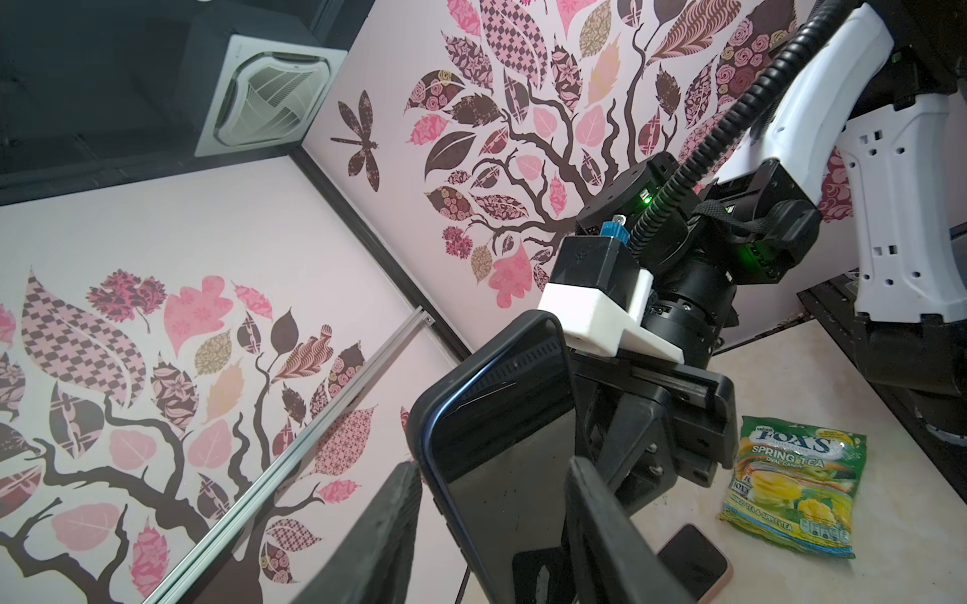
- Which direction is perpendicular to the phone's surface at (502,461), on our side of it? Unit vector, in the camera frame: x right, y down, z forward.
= x=0.60, y=0.13, z=-0.79
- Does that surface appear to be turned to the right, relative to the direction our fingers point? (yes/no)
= yes
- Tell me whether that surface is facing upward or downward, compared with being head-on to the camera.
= down
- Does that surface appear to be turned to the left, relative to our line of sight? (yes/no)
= no
